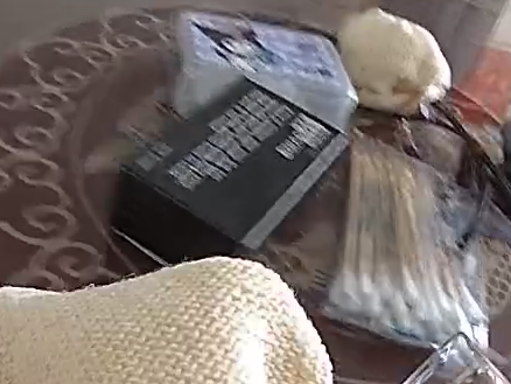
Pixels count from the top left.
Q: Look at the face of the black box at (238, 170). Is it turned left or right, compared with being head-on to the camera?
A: Right.
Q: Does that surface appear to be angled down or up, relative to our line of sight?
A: Up.
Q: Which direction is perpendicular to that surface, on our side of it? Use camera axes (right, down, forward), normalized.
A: x=0.33, y=-0.70, z=-0.63
